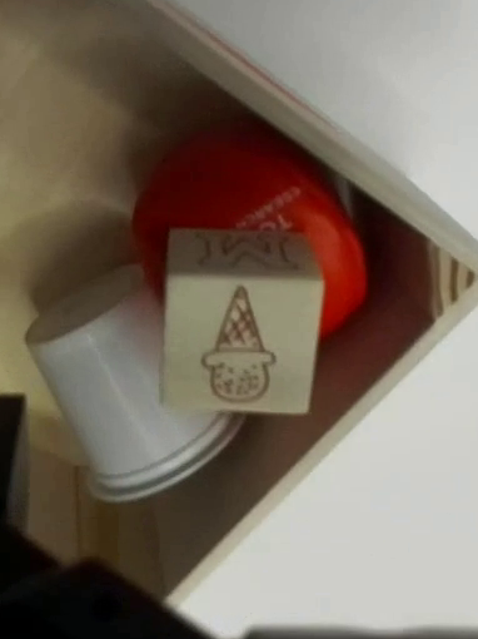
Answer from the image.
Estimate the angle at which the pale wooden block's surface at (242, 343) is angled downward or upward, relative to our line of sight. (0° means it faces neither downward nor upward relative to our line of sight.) 32 deg down.
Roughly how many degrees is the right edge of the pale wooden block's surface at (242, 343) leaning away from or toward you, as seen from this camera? 3 deg away.
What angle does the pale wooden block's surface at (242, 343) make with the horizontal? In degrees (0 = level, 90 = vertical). 8 deg.
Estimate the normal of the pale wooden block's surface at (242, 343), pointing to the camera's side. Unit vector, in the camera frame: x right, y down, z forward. [0.05, 0.51, -0.86]
